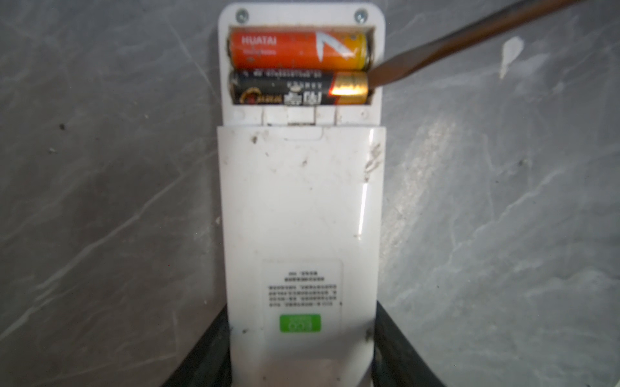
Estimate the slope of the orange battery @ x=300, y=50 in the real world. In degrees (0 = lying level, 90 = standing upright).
3 deg
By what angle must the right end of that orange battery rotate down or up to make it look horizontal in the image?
turn it up by 1 deg
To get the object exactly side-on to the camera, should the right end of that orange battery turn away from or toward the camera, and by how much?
turn it toward the camera by 2 deg
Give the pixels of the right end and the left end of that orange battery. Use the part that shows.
x=371, y=51 and x=228, y=49
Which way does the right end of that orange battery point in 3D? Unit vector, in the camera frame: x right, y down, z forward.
(1.00, -0.01, 0.07)
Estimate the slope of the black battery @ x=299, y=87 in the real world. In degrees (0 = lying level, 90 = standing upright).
1 deg
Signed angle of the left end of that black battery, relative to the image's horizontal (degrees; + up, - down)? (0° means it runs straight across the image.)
1
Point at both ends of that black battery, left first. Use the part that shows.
x=229, y=86 and x=368, y=88
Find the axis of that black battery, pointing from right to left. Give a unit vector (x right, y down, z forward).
(-1.00, -0.01, -0.04)
